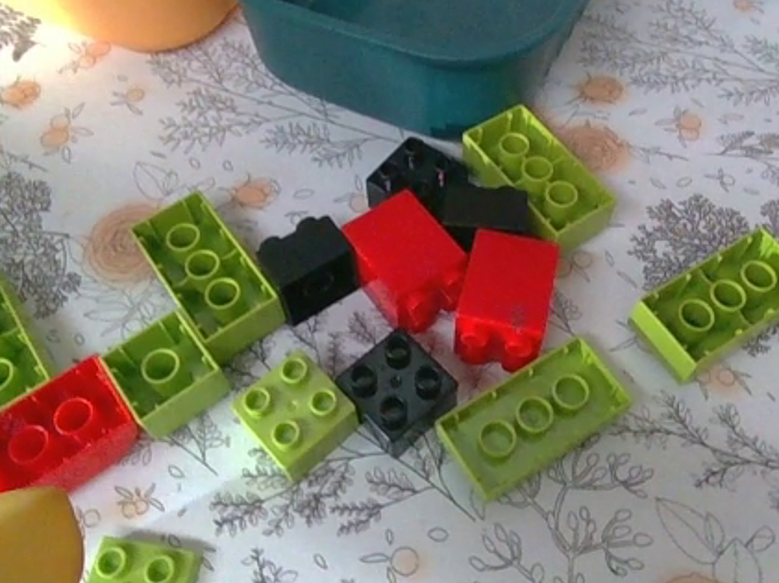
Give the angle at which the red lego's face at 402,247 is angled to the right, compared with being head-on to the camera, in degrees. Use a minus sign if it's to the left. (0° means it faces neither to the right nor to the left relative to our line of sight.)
-3
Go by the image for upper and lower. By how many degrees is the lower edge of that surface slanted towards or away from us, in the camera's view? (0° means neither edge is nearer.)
31° towards
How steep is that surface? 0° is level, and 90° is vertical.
2°
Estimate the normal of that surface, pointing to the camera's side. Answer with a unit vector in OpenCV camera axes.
x=-0.07, y=-0.47, z=-0.88
